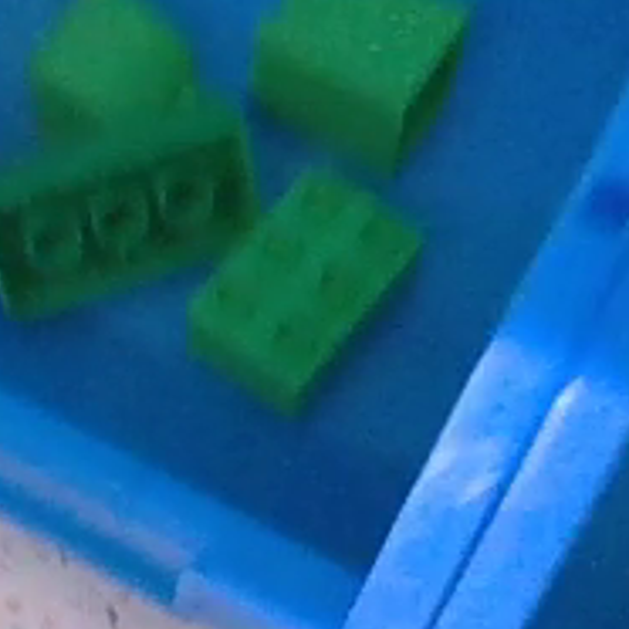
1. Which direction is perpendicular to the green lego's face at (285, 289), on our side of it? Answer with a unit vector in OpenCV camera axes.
(0.08, -0.42, -0.90)
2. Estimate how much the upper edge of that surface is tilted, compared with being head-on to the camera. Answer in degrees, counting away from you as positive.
26
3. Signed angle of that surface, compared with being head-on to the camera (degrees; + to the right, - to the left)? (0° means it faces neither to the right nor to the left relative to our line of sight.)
4
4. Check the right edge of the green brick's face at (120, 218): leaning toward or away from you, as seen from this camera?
away
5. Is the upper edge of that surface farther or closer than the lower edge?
closer
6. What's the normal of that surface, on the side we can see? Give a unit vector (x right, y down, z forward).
(0.40, 0.39, -0.83)
